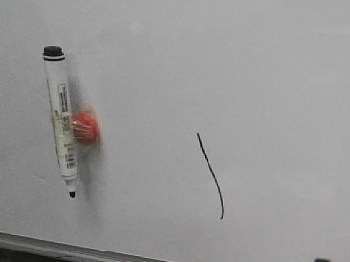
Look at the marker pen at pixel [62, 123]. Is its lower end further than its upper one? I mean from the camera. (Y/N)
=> Y
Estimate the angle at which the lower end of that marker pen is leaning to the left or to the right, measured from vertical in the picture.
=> 8 degrees right.
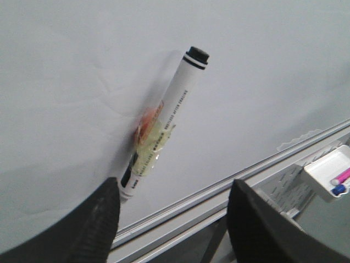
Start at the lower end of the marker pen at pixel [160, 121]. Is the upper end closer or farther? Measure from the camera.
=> Closer.
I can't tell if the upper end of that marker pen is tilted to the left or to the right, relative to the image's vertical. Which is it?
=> Right.
